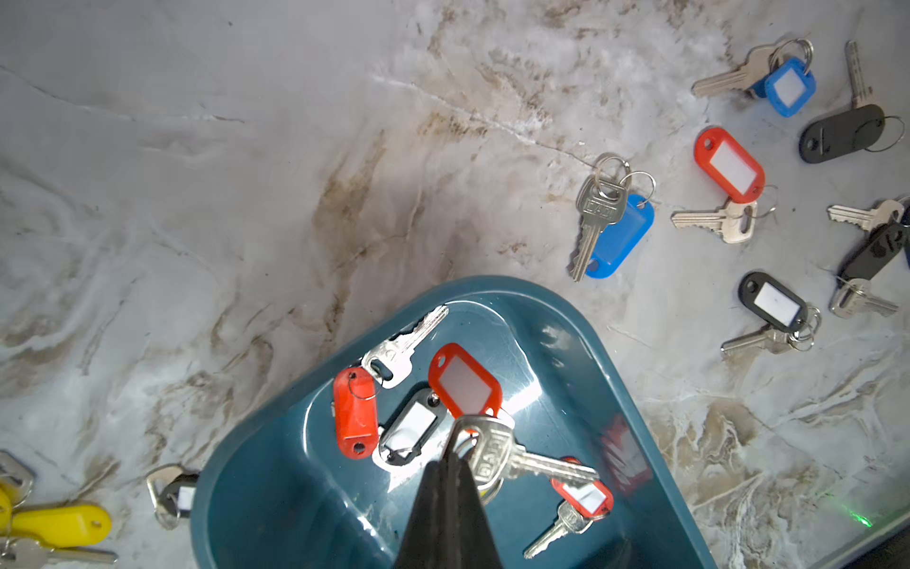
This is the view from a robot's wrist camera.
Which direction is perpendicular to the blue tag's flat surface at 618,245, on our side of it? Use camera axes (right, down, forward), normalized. [-0.06, 0.09, -0.99]
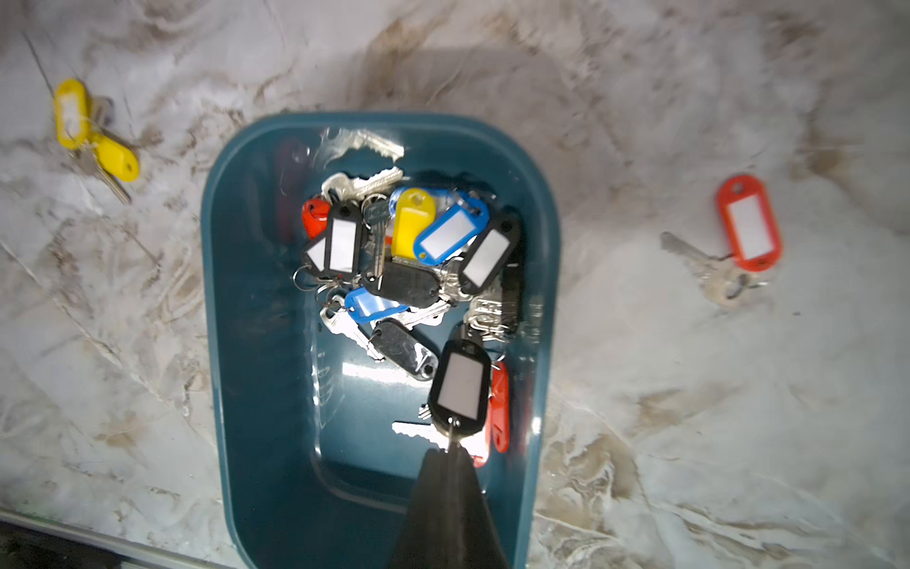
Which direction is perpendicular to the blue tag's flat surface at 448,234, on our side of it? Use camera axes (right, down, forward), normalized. [0.07, 0.51, -0.86]
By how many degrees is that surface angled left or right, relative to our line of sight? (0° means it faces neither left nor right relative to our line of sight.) 3 deg right.
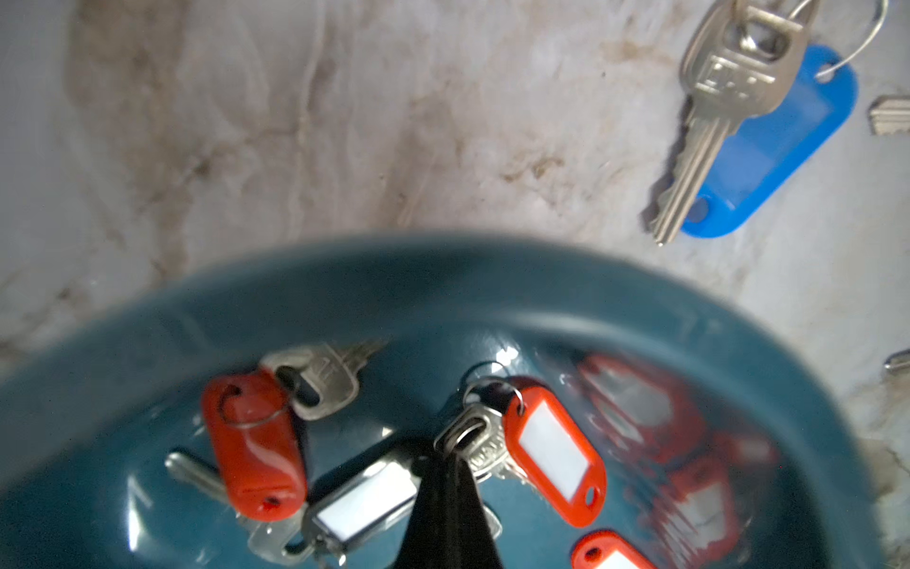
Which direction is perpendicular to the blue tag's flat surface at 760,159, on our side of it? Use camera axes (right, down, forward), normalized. [0.01, 0.25, -0.97]
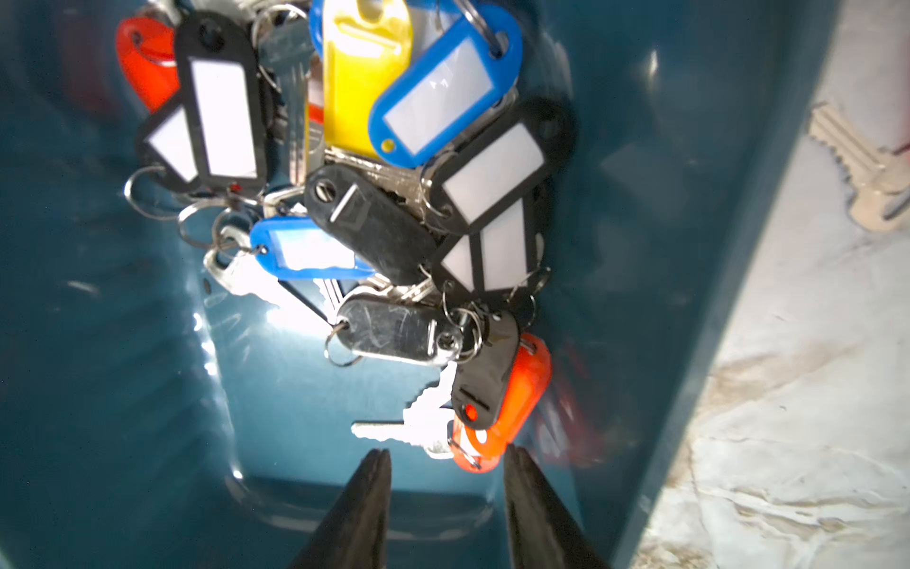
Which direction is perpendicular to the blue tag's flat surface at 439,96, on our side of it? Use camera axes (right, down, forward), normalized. [0.20, 0.67, -0.71]
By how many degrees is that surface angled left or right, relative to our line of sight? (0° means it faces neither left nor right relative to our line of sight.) 10 deg right.
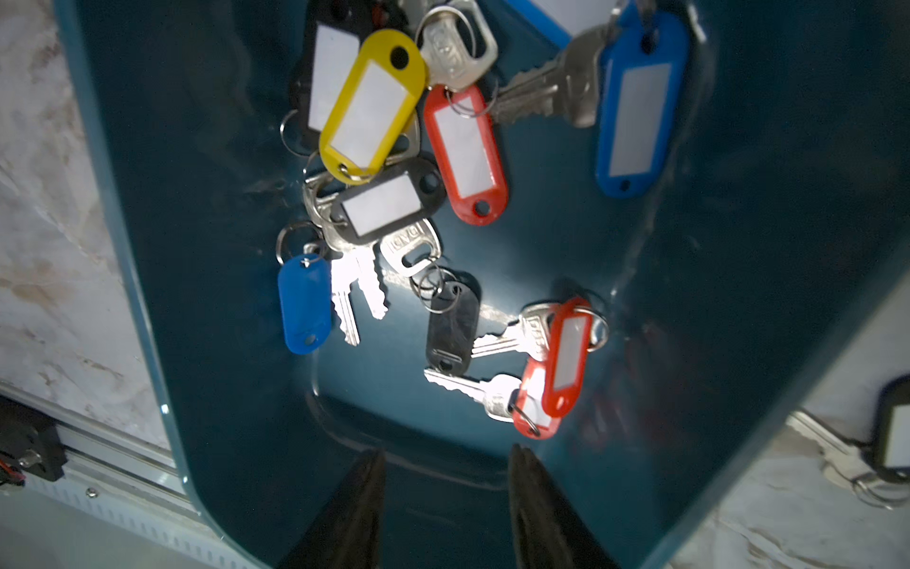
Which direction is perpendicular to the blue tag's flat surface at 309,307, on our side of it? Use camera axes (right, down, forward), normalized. [0.74, 0.41, -0.54]
